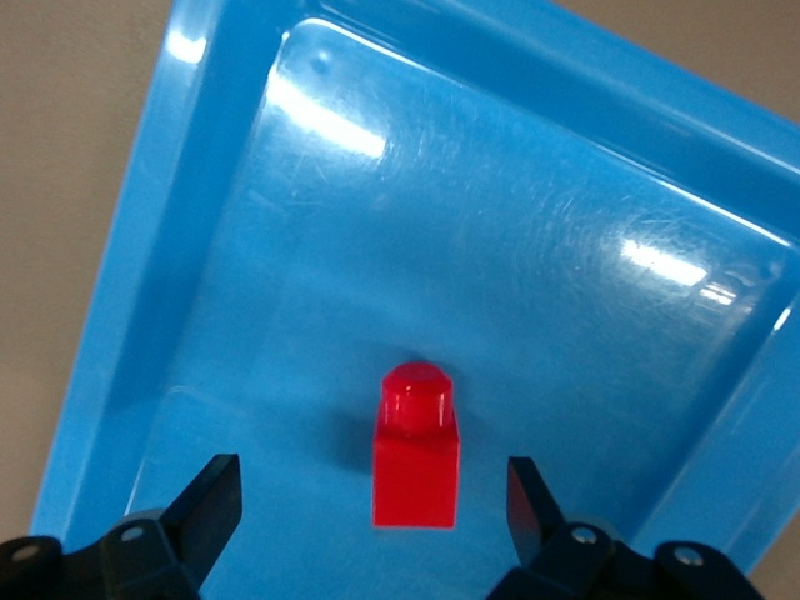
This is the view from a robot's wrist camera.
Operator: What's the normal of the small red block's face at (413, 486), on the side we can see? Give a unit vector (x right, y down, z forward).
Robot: x=-0.03, y=0.23, z=-0.97
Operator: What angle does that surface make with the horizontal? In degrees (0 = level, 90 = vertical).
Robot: 1°.
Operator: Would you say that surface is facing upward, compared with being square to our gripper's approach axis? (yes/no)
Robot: No.
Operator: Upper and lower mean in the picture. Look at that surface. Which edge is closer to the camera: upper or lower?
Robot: Upper.
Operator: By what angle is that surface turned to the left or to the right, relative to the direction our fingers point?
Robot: Left by 2°.
